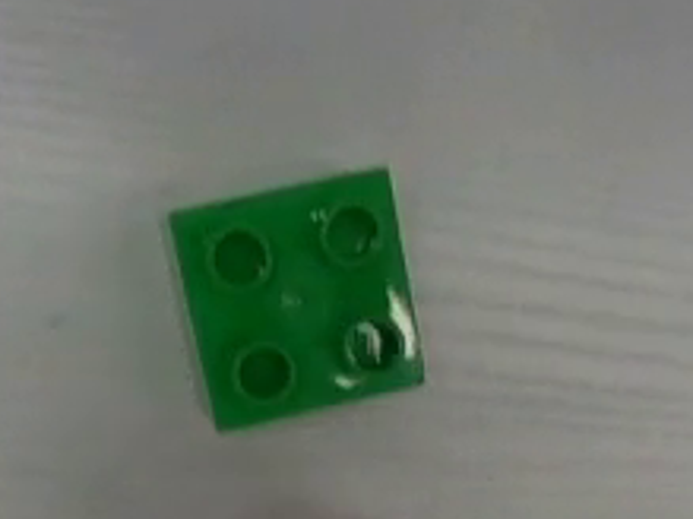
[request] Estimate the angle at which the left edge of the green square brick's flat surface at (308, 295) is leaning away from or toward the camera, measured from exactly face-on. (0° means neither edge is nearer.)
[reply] 10° toward the camera
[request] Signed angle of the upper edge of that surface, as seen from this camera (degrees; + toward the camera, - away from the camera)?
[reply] 5
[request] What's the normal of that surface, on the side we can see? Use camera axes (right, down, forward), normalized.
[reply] (0.20, 0.05, -0.98)
